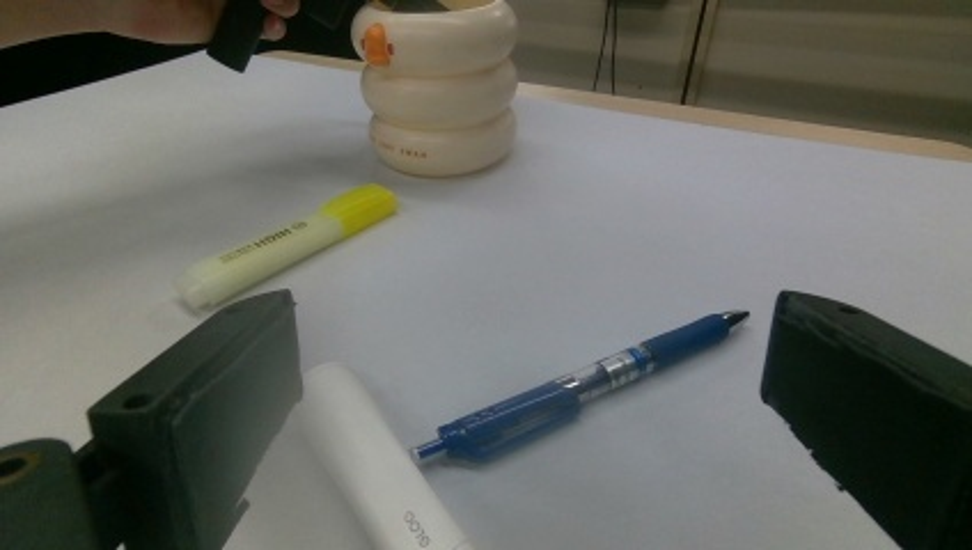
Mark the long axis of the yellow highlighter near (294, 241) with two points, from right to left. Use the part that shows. (392, 191) and (183, 297)
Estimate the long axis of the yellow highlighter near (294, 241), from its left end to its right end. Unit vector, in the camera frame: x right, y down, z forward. (0.63, -0.48, 0.61)
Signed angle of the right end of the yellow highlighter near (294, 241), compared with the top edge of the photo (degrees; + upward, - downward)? 27
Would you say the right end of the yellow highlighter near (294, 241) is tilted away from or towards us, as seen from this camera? away from us
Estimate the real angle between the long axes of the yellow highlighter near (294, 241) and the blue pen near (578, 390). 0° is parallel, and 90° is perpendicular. 24°
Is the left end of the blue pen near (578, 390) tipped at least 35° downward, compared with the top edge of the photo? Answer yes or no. no
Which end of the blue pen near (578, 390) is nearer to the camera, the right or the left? the left end
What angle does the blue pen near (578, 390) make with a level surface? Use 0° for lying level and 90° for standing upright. 1°
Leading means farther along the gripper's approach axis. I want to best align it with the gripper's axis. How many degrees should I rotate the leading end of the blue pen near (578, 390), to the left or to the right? turn it 65° to the left
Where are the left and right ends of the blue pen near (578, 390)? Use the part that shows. (416, 465) and (746, 311)
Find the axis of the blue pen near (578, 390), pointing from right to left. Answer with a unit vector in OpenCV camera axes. (-0.89, 0.31, -0.33)
